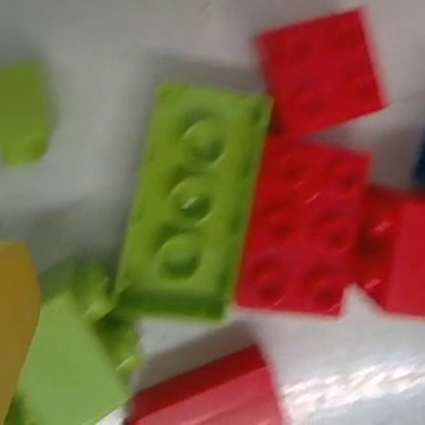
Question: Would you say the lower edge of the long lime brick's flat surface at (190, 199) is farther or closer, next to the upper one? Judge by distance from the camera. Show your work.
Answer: Normal (right, down, forward): [0.11, 0.21, -0.97]
Result: farther

